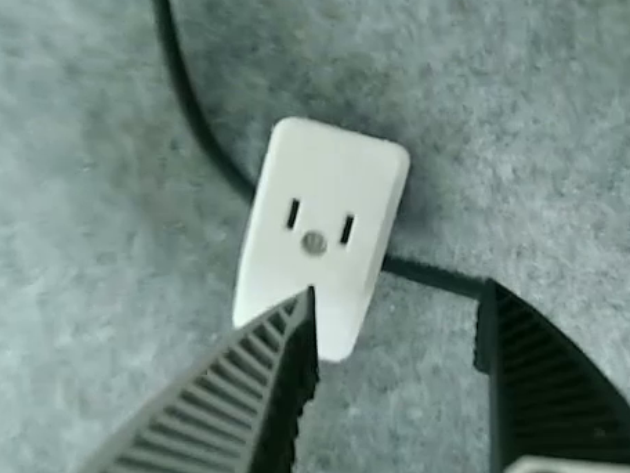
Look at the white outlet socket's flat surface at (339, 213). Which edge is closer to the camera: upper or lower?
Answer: upper
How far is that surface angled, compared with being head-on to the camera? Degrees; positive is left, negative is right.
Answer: 8
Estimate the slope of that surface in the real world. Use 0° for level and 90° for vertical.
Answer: 5°
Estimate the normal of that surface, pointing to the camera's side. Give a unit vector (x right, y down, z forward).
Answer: [-0.17, 0.18, -0.97]
